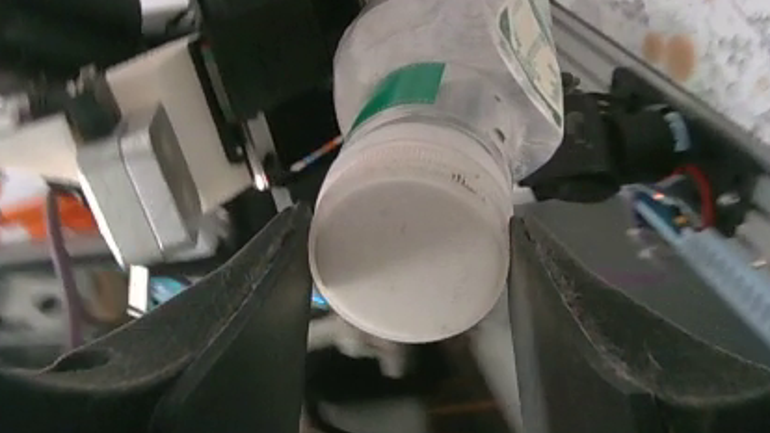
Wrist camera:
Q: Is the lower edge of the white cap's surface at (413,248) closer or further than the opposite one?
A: further
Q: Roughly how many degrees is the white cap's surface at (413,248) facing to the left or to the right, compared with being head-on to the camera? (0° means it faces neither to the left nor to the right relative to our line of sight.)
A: 4 deg to the left
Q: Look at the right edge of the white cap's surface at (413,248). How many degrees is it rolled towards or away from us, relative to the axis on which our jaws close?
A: 2 deg towards us
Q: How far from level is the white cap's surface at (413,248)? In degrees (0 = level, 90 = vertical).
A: 70 deg
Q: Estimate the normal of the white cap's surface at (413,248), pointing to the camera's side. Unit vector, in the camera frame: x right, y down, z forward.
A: [-0.09, 0.49, -0.87]
